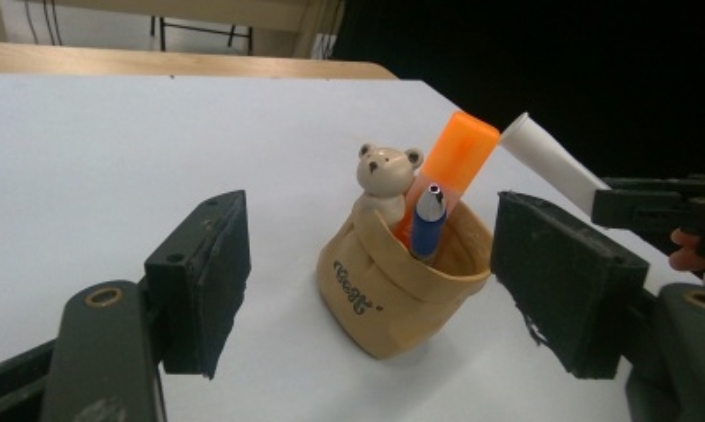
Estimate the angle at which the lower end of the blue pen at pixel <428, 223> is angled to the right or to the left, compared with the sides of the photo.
To the left by 12 degrees
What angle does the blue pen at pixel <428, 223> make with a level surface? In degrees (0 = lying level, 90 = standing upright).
57 degrees
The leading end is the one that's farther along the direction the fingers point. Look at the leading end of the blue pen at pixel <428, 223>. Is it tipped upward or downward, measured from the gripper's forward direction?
Downward
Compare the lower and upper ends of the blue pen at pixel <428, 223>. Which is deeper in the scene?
The lower end
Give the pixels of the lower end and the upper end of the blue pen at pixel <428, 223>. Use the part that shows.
<420, 261> and <436, 184>
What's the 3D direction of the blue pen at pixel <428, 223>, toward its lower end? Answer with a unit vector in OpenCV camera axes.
x=0.08, y=0.46, z=0.89
